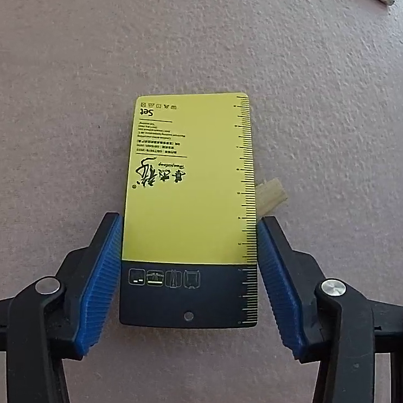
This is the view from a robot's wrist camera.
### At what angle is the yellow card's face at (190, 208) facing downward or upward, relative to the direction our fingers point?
41 degrees up.

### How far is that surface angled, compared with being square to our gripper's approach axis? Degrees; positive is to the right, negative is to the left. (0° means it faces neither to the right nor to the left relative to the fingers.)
4

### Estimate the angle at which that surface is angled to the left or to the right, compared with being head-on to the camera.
4 degrees right.

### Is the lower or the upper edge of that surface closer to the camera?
Lower.

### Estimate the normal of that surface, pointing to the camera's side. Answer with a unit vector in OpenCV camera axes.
(0.09, -0.25, -0.96)

